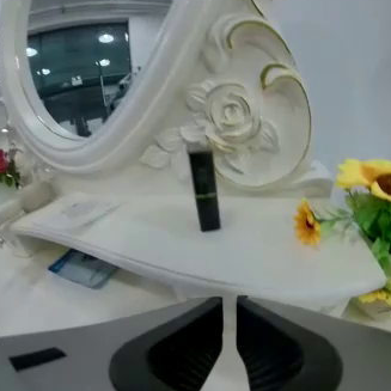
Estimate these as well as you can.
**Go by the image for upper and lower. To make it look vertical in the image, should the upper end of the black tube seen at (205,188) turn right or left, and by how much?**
Turn it 7 deg right

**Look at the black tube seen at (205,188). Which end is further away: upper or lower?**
The lower end

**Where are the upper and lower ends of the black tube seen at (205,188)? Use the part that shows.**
(200,144) and (210,231)

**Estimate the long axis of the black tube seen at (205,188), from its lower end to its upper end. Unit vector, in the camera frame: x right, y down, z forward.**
[-0.14, -0.92, -0.38]

